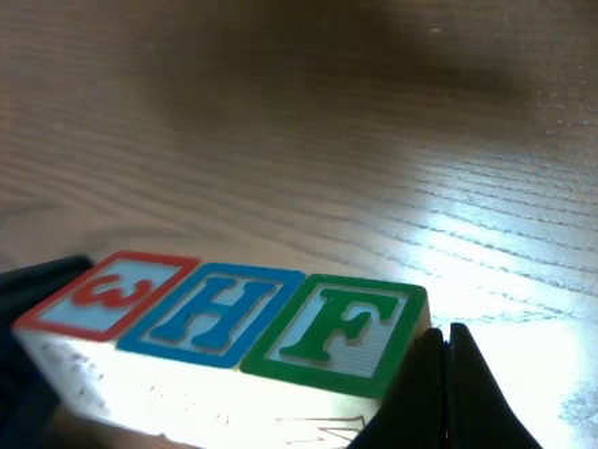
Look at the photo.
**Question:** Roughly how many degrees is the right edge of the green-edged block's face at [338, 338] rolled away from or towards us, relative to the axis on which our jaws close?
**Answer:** 6° towards.

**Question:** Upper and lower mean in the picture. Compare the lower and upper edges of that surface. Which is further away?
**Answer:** Upper.

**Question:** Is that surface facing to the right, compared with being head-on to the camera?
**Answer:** No.

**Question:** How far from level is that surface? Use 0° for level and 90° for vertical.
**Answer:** 74°.

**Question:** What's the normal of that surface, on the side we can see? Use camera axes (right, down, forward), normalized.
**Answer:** [-0.24, -0.84, -0.49]

